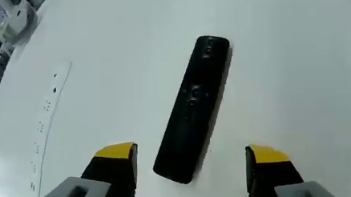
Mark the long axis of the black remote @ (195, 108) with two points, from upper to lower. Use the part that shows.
(218, 36) and (170, 180)

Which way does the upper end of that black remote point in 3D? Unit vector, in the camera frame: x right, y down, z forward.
(0.34, -0.92, 0.18)

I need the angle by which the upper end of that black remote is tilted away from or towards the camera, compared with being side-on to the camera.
12 degrees away

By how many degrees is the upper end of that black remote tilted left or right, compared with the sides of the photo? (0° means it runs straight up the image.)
18 degrees right

